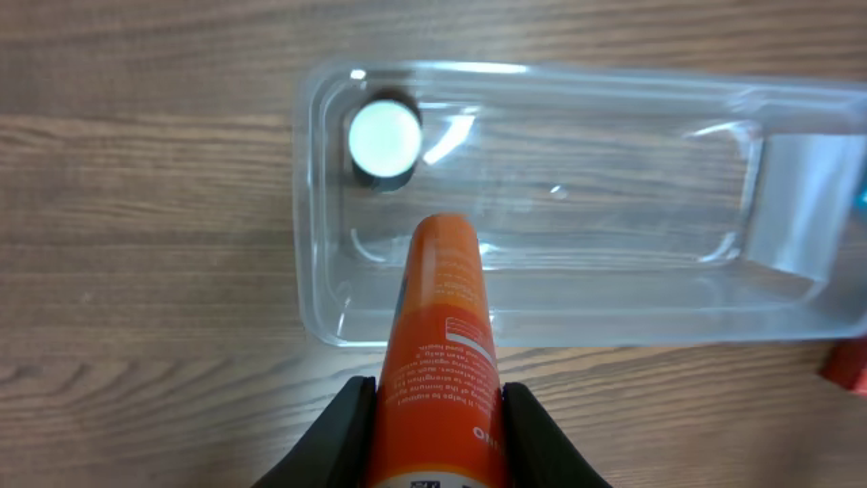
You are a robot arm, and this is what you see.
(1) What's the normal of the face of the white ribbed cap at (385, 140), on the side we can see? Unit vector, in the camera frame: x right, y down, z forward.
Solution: (0.02, 0.24, -0.97)
